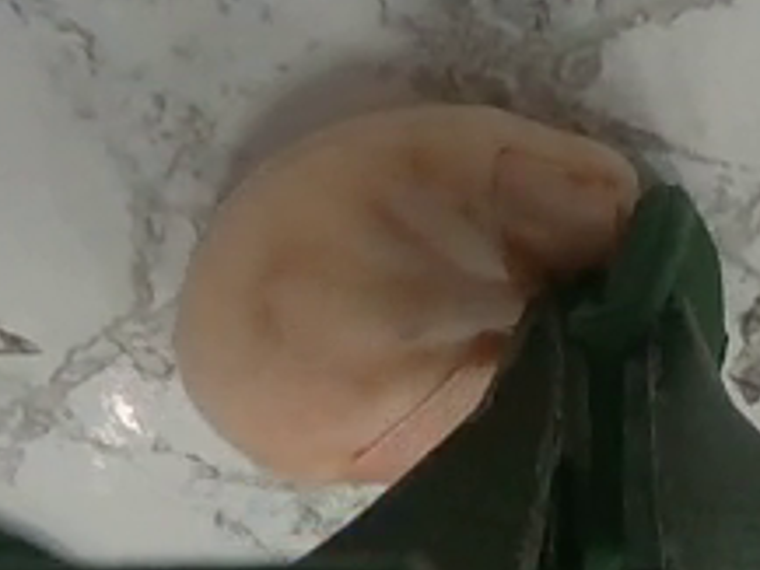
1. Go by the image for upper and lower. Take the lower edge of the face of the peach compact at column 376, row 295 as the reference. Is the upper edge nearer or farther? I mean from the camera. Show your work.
Normal (right, down, forward): (-0.27, 0.42, -0.87)
Result: nearer
